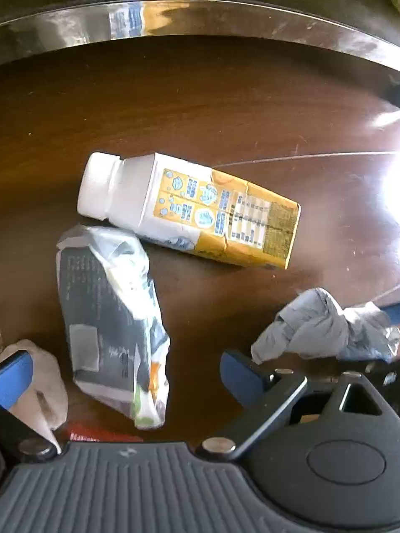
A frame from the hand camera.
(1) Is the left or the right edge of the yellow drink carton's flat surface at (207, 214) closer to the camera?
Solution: The left edge.
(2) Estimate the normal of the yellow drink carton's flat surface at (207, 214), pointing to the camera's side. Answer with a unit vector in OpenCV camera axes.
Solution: (0.33, 0.03, -0.94)
